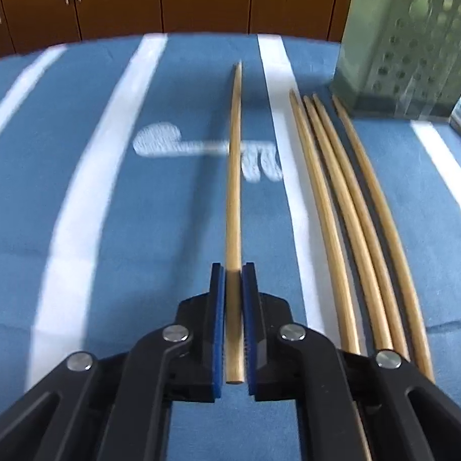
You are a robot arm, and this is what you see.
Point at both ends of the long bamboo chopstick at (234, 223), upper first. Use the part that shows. (235, 62) and (232, 383)
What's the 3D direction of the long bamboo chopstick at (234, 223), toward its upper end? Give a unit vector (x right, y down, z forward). [0.02, -0.80, 0.60]
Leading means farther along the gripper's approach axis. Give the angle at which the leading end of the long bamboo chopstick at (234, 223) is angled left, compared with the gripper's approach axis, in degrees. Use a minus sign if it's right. -1
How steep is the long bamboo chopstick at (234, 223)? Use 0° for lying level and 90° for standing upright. 4°
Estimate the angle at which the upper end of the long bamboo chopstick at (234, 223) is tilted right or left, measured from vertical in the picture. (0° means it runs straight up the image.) 1° right
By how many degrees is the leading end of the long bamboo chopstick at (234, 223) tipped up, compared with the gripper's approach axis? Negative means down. 32
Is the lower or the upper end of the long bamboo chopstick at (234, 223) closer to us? lower
